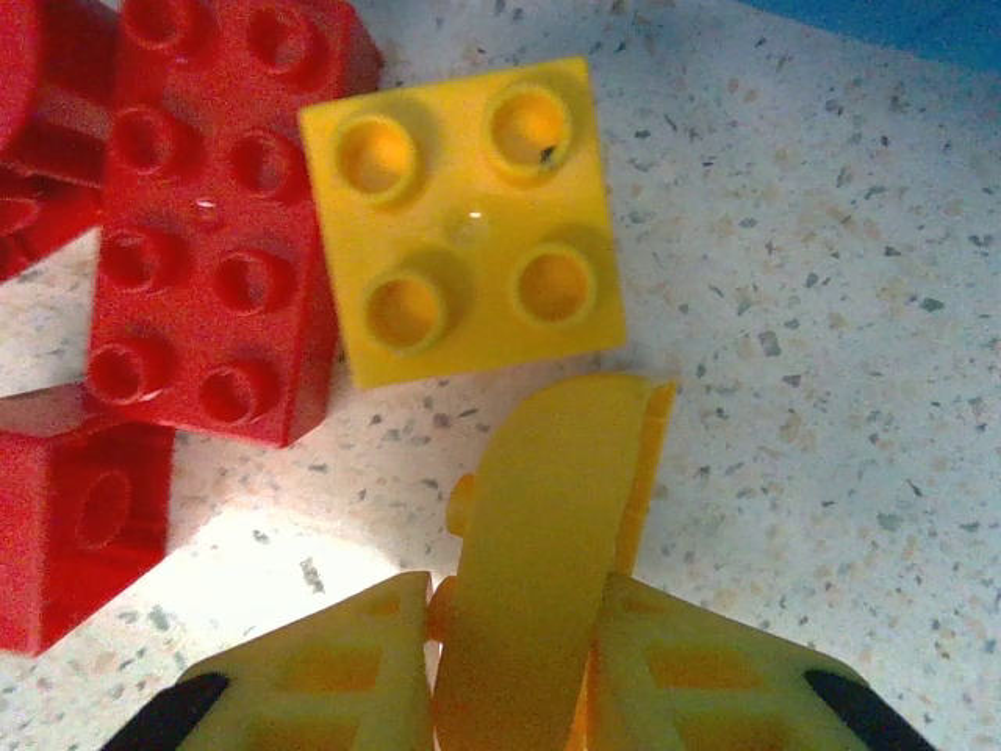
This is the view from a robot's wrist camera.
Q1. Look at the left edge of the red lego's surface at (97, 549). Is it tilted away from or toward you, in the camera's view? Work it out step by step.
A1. Normal (right, down, forward): [0.99, 0.17, 0.00]
Result: Toward

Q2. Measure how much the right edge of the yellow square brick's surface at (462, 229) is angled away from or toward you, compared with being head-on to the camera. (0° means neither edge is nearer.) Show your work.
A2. Normal (right, down, forward): [-0.03, 0.16, -0.99]
Result: Toward by 5 degrees

